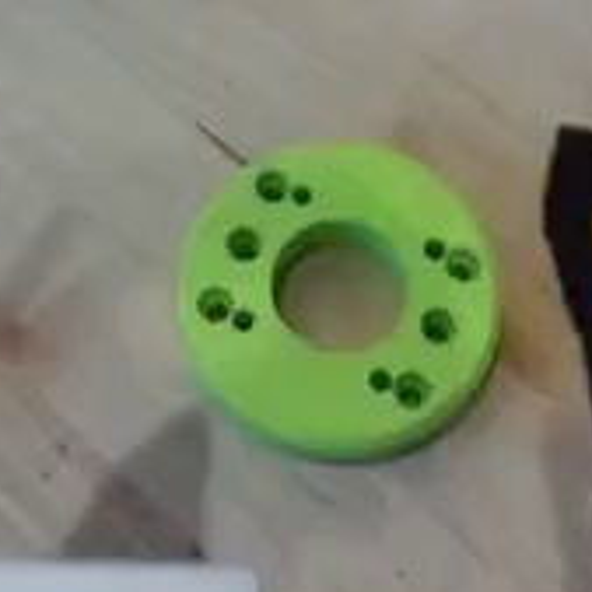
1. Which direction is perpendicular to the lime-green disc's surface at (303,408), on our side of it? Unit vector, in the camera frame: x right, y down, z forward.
[0.00, -0.31, -0.95]
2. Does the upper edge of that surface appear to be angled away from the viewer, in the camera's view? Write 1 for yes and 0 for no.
1
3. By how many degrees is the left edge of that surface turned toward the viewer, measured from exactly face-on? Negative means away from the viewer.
0
